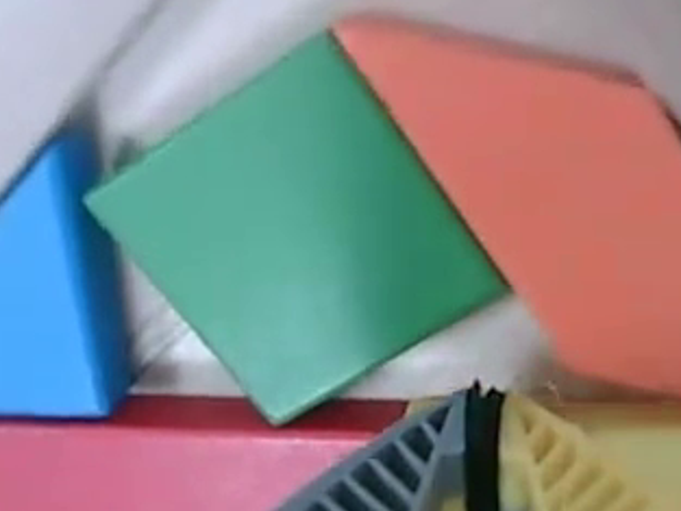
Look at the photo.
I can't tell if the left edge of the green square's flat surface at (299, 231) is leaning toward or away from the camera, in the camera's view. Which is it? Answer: Away.
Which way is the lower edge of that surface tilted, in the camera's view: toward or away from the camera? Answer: Away.
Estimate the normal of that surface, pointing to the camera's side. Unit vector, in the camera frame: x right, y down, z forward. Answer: x=-0.20, y=0.38, z=-0.90
